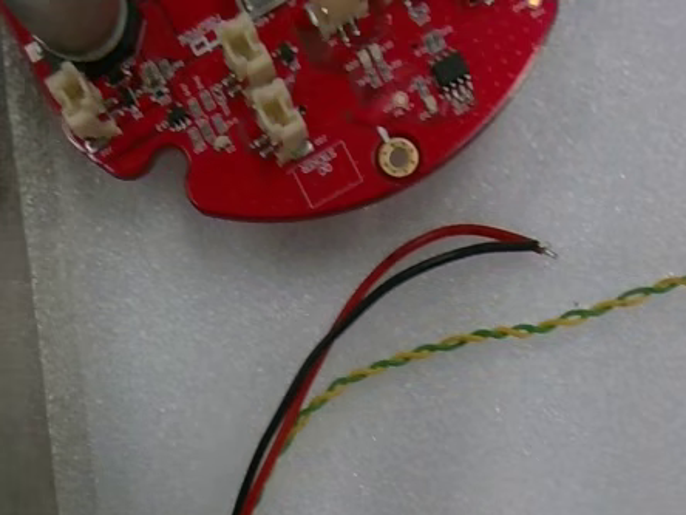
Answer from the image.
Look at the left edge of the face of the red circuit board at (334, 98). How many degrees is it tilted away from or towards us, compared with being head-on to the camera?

4 deg away from us.

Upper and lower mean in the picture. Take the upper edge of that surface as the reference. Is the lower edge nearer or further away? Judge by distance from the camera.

Nearer.

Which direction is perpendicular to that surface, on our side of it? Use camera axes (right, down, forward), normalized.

(-0.06, -0.26, -0.96)

